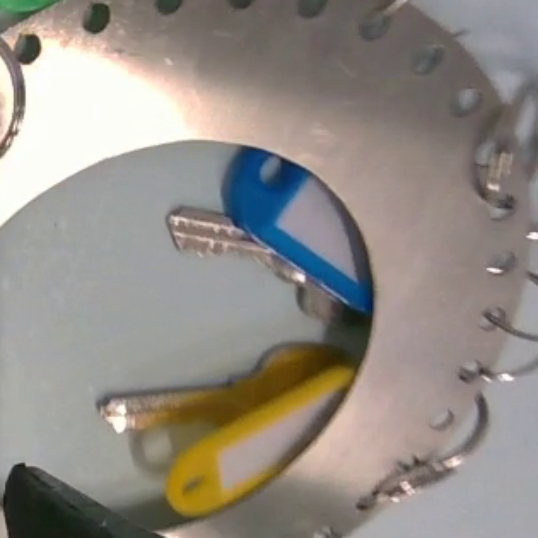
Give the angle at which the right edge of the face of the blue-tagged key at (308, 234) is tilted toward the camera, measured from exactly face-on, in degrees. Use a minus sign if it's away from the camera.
-45
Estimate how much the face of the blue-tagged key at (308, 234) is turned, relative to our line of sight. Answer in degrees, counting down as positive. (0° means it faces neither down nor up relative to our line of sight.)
5
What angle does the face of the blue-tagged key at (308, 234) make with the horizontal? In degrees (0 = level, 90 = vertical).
18 deg
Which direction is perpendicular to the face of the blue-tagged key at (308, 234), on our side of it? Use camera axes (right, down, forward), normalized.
[0.68, 0.09, -0.72]
